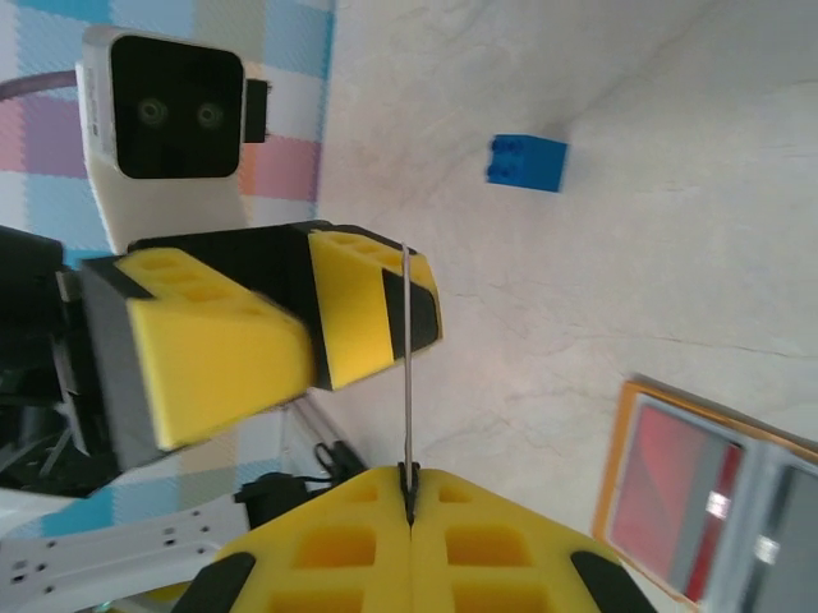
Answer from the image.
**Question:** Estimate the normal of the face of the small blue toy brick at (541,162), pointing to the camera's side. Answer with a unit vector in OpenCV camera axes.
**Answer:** [0.51, 0.30, -0.81]

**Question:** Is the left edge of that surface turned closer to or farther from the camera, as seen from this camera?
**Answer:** closer

